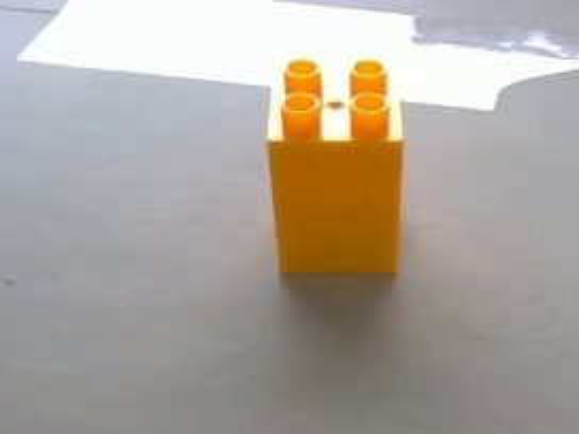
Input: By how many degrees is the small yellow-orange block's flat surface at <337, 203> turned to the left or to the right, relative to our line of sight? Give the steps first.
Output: Normal (right, down, forward): x=-0.12, y=0.54, z=-0.84
Result: left by 5 degrees
